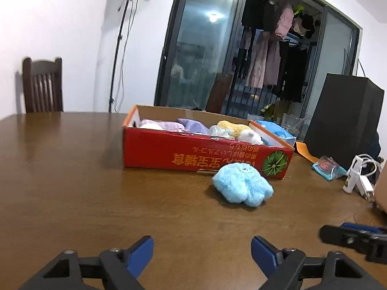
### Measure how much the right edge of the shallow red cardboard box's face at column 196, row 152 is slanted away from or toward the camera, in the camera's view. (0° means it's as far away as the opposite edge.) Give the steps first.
Normal (right, down, forward): (0.16, 0.39, -0.91)
Result: 11° away

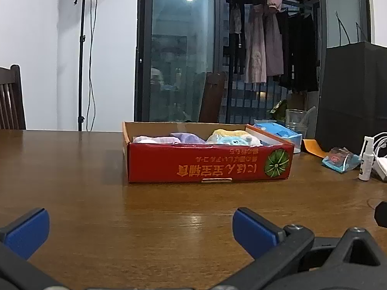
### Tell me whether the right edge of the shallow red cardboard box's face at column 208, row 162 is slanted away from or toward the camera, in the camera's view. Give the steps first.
Normal (right, down, forward): (0.23, 0.25, -0.94)
Result: away

